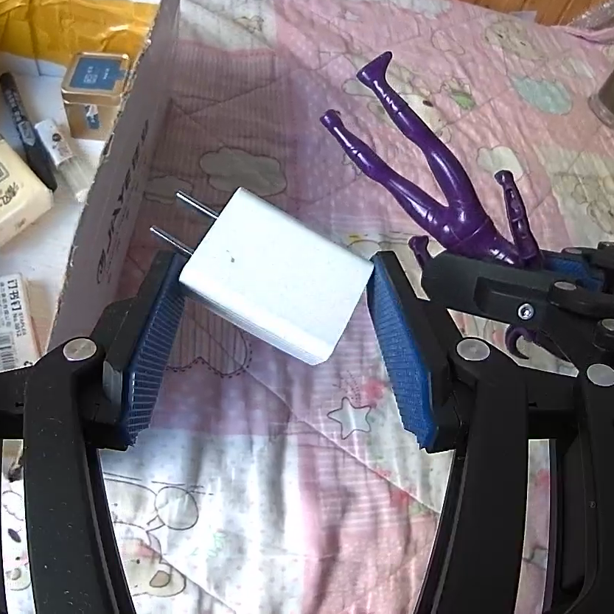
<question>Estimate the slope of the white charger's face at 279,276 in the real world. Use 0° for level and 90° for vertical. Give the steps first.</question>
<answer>Normal (right, down, forward): [0.18, -0.14, -0.97]
Up: [0.25, -0.35, -0.90]
Result: 13 deg</answer>
